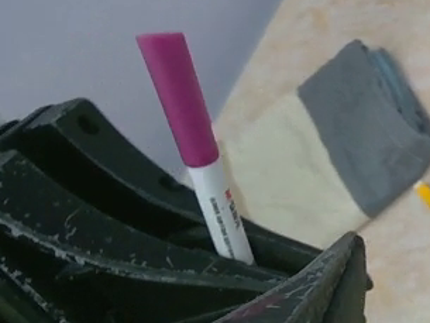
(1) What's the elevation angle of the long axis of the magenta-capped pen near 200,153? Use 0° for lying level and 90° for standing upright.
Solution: 56°
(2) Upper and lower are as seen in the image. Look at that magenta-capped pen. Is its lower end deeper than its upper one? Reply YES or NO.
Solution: YES
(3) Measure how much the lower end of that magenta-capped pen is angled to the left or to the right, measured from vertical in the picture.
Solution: To the right by 19°
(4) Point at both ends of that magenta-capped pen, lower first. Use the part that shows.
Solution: 239,267 and 159,31
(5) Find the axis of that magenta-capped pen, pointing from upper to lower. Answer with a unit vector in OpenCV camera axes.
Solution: (0.26, 0.86, 0.44)
